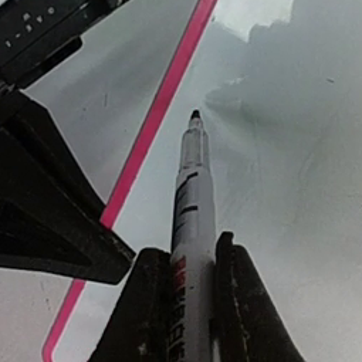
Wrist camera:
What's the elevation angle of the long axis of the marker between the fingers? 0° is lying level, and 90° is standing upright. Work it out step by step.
Ends: upper (194, 111); lower (194, 361)
Axis, lower to upper (right, down, forward): (0.02, -0.53, 0.85)
Up: (0.13, -0.37, -0.92)
Result: 36 degrees
